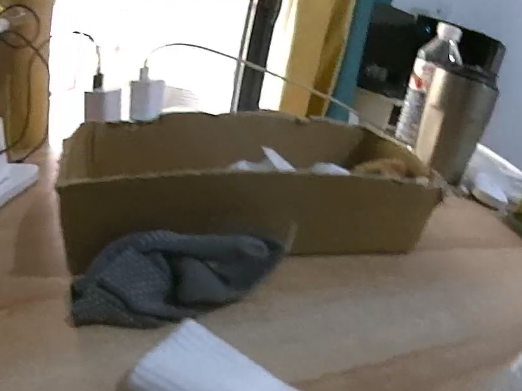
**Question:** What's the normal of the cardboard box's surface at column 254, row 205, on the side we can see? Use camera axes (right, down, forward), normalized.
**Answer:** [0.24, 0.55, -0.80]

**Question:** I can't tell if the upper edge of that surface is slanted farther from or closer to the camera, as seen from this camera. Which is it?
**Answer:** Closer to the camera.

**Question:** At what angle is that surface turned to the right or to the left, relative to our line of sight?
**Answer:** To the right by 16°.

